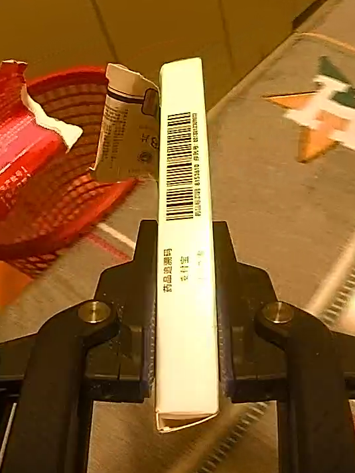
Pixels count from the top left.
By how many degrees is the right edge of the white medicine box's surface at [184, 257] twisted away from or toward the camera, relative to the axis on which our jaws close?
Toward the camera by 9°.
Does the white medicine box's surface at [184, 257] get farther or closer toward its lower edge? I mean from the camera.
Closer.
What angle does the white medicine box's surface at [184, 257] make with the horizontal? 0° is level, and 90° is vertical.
6°.
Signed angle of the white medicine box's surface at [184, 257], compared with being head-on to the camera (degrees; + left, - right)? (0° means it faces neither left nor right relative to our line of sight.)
8
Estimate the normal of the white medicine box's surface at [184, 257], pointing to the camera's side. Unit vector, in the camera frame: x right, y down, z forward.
[-0.15, -0.41, -0.90]
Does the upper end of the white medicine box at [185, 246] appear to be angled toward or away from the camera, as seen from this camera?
Away from the camera.
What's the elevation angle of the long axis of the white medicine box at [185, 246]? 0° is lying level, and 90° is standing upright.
4°.
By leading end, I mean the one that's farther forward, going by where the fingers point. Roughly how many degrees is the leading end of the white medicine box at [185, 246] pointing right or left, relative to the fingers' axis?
0°.
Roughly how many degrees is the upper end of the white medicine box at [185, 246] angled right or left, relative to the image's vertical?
Left by 1°.
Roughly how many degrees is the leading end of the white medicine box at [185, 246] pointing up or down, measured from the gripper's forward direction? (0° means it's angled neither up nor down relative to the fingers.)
Up by 35°.
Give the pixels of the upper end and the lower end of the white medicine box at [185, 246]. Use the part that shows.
[182, 58] and [187, 431]
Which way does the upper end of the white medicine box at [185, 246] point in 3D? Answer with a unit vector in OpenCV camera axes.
[0.00, -0.91, 0.42]
